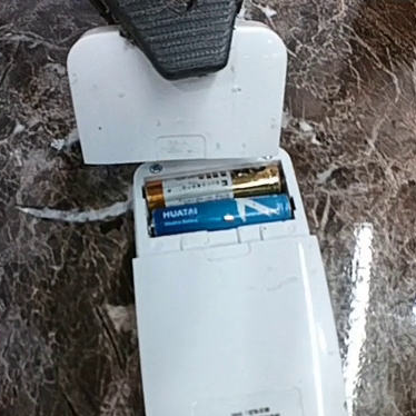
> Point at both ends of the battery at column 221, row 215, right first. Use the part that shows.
column 290, row 207 and column 151, row 223
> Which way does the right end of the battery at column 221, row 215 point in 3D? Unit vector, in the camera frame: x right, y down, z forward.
x=0.99, y=-0.12, z=0.00
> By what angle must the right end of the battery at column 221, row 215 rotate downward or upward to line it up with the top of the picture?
turn it downward by 6°
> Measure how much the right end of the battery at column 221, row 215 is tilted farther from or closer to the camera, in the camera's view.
farther from the camera by 2°
